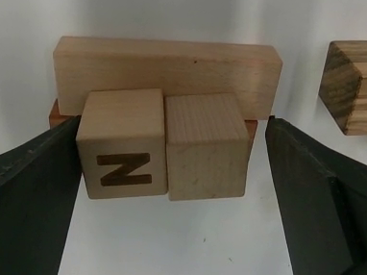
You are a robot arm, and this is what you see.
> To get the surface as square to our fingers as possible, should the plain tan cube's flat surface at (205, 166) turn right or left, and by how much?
Turn it 5 degrees left.
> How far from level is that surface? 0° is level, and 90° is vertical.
2 degrees.
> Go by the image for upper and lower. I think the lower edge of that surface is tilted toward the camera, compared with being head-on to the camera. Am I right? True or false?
False.
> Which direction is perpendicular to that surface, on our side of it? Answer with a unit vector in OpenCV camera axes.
[0.06, 0.62, -0.78]
